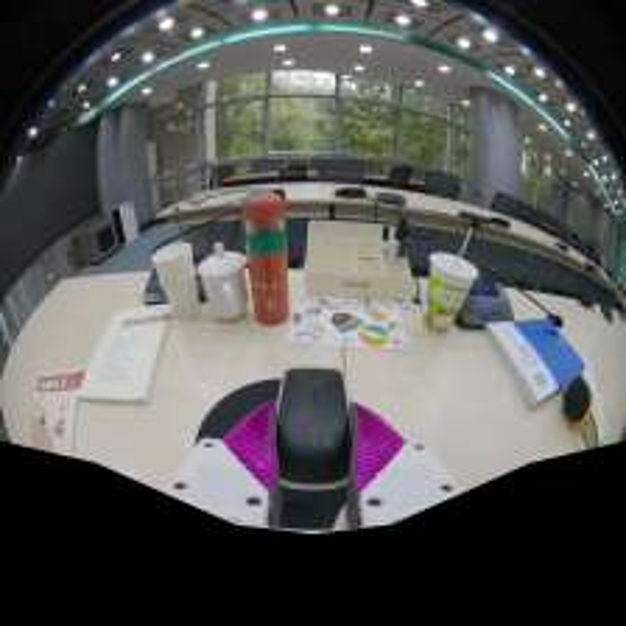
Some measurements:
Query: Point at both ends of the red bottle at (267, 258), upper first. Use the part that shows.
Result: (263, 193) and (272, 323)
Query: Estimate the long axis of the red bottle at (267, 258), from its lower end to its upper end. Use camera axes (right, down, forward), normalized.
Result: [0.01, -0.83, -0.55]
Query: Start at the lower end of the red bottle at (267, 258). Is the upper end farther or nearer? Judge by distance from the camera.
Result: Nearer
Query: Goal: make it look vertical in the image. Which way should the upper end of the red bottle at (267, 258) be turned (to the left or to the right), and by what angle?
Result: Turn it right by 4 deg
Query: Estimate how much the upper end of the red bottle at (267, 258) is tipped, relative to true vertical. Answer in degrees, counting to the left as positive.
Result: -1
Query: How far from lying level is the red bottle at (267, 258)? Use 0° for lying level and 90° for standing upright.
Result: 86 deg
